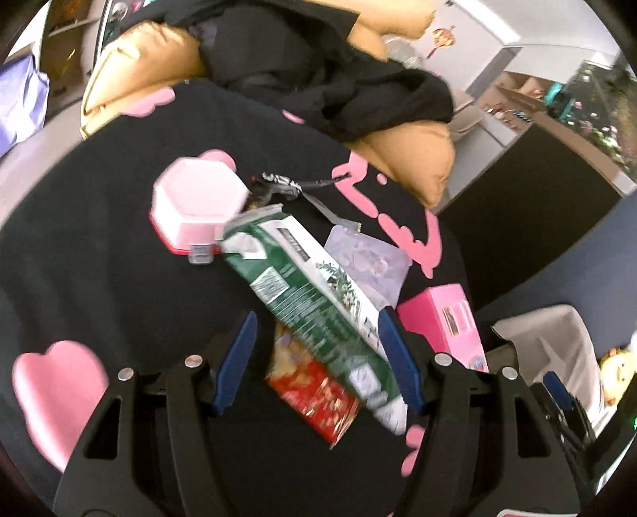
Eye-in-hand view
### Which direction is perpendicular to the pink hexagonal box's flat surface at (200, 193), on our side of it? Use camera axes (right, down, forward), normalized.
x=0.50, y=-0.44, z=-0.75

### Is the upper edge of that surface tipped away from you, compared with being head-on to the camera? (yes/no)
yes

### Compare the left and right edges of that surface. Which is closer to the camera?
left

